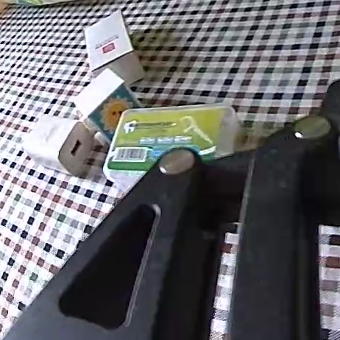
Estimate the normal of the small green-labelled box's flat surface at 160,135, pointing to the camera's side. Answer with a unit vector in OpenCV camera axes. x=-0.45, y=-0.54, z=-0.71
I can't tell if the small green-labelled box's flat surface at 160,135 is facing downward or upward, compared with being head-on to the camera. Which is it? Up.
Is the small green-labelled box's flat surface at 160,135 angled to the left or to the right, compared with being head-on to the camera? Left.
